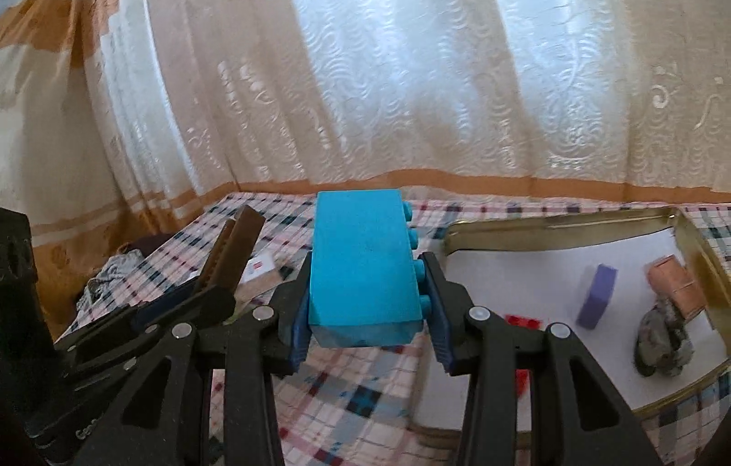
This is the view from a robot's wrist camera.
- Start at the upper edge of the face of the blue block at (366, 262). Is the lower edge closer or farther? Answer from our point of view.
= closer
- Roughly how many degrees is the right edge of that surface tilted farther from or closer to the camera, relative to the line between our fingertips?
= 1° closer
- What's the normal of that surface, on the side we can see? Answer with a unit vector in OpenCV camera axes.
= [-0.02, -0.59, -0.81]
